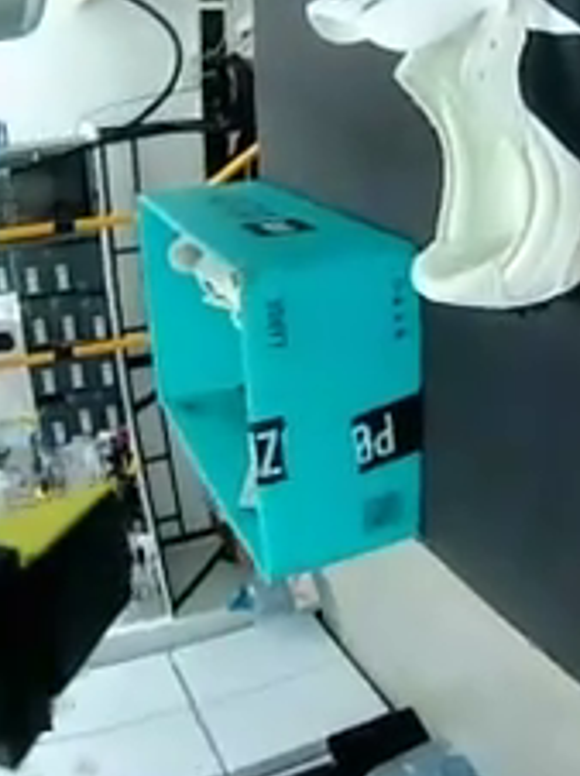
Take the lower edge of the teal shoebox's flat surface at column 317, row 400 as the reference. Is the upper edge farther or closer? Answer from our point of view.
closer
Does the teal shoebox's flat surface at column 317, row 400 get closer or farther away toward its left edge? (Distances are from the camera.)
closer
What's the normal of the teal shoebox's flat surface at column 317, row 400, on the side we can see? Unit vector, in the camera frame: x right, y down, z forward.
x=0.39, y=0.36, z=-0.85
